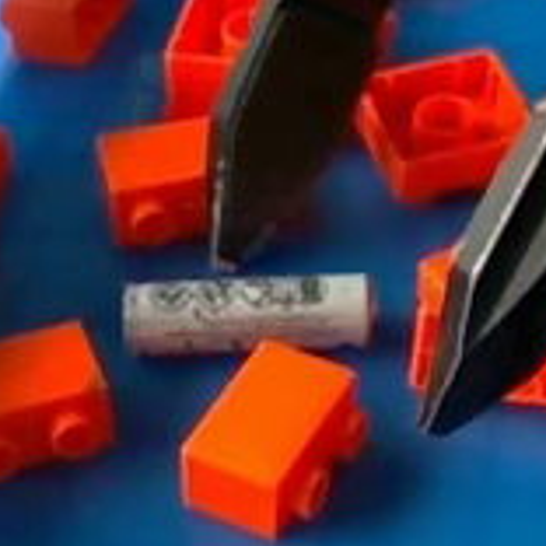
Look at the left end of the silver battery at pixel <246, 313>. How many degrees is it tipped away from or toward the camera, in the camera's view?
away by 4°
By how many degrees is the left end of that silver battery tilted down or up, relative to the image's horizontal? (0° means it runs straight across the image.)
down by 4°
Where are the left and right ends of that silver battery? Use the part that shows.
<123, 322> and <372, 303>
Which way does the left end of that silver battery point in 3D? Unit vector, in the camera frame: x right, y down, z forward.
[-1.00, 0.06, 0.05]
